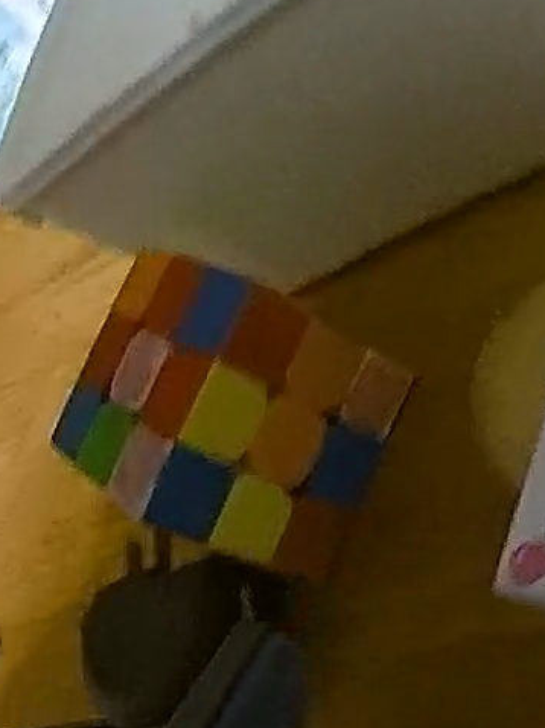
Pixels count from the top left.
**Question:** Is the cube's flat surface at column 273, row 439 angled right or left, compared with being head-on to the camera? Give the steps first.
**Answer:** Normal (right, down, forward): (0.55, 0.12, -0.83)
Result: right

